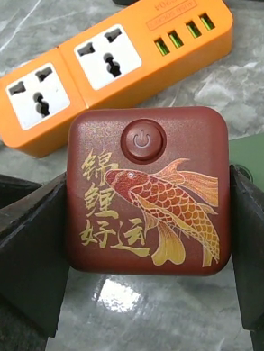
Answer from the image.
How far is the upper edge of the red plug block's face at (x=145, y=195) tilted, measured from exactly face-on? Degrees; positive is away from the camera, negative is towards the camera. 5
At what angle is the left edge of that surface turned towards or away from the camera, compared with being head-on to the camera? Away by 9°.
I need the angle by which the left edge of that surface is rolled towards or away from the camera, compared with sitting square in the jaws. Away by 5°.
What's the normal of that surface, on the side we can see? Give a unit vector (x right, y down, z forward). x=-0.19, y=-0.14, z=-0.97
